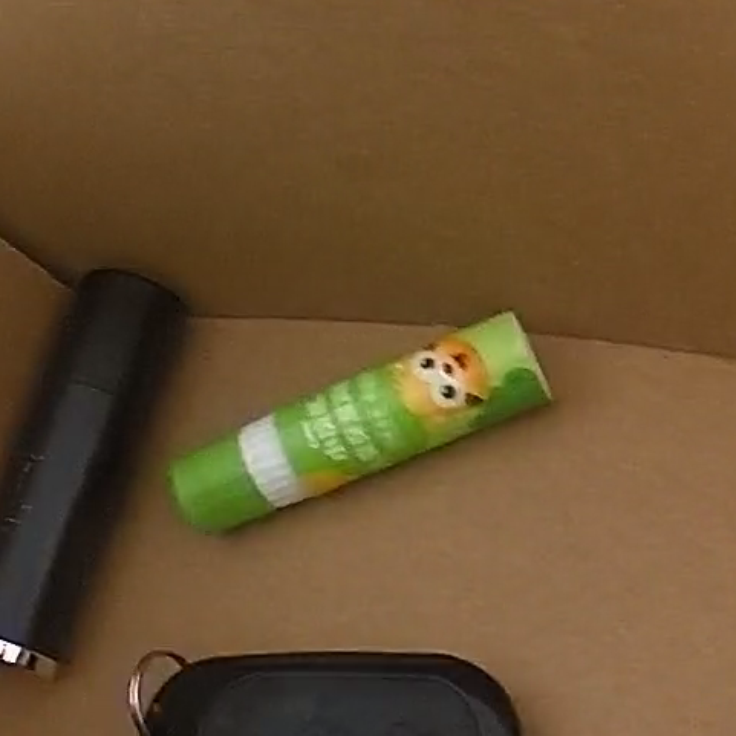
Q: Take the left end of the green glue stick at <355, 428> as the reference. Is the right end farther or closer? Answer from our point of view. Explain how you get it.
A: Ends: right <537, 354>; left <175, 508>
Axis, left to right (right, down, forward): x=0.90, y=-0.41, z=-0.17
Result: Closer.
